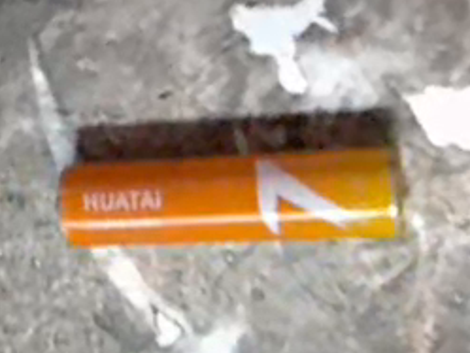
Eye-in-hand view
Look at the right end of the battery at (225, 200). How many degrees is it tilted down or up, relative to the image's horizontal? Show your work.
Ends: right (399, 190); left (60, 210)
Result: 3° up
